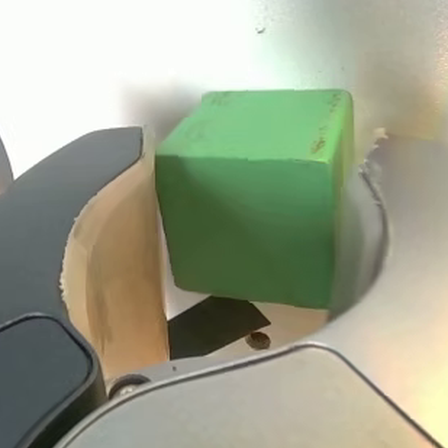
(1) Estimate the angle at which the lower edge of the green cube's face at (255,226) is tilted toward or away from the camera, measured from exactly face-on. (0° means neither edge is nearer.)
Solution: 29 deg away from the camera
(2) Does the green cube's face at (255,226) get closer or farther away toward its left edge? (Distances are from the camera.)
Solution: Farther away
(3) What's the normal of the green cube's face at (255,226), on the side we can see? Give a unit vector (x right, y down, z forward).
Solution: x=-0.23, y=0.47, z=-0.85
